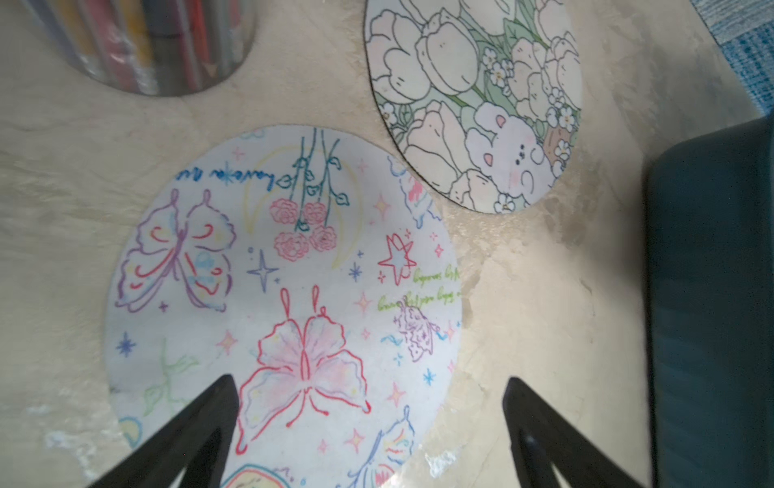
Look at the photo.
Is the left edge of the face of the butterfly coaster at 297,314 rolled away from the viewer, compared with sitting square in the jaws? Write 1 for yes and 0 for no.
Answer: 0
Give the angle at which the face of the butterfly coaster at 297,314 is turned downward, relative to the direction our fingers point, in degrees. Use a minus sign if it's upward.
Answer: -27
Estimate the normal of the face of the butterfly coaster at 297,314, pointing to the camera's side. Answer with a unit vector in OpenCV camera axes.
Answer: x=0.39, y=0.02, z=-0.92
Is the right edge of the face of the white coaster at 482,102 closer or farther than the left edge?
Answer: Farther.
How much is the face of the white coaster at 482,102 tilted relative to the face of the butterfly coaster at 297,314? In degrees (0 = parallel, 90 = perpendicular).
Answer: 0°.
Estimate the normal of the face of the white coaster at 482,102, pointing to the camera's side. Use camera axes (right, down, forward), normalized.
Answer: x=0.39, y=0.01, z=-0.92
